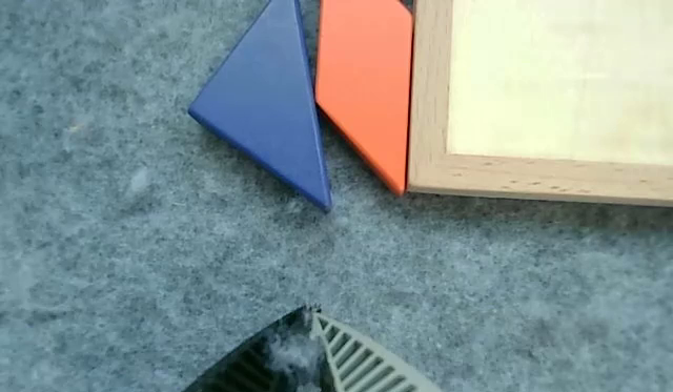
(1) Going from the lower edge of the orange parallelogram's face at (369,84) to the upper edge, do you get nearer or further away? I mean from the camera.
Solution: further away
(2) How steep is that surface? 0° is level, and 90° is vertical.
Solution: 1 degree
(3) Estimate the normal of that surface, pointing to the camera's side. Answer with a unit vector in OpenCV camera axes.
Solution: [-0.03, -0.19, -0.98]
